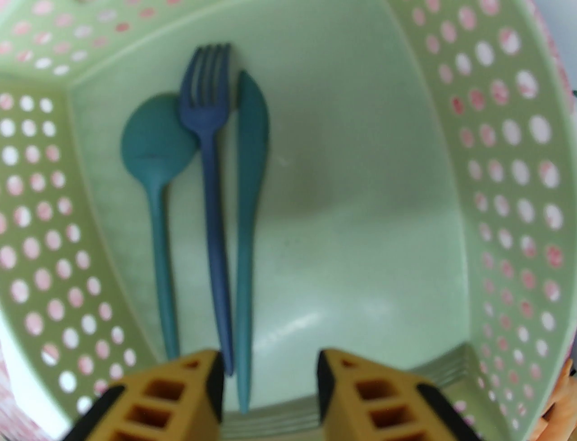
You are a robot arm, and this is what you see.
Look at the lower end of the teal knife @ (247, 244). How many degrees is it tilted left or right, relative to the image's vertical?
2° left
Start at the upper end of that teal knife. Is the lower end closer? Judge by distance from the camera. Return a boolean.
false
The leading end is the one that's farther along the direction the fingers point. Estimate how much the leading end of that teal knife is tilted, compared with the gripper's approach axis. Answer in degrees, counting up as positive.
72
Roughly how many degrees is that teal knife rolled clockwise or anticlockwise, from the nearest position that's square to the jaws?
4° clockwise
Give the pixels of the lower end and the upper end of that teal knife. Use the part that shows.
(242, 413) and (257, 71)
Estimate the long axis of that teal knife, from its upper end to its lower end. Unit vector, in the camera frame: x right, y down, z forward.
[-0.07, 0.98, 0.16]
